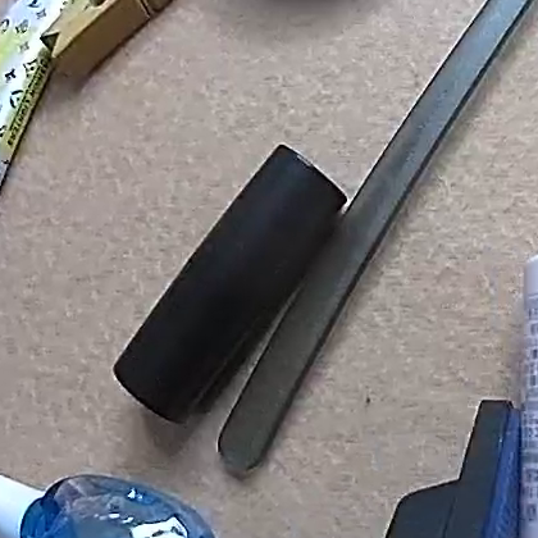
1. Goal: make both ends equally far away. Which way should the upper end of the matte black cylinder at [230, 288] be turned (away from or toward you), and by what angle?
Turn it 7° away from me
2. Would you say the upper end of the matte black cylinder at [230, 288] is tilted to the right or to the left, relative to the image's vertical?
To the right
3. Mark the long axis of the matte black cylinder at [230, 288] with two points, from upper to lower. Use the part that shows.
[321, 171] and [145, 408]
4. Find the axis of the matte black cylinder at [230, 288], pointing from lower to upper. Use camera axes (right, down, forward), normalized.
(0.62, -0.78, -0.07)
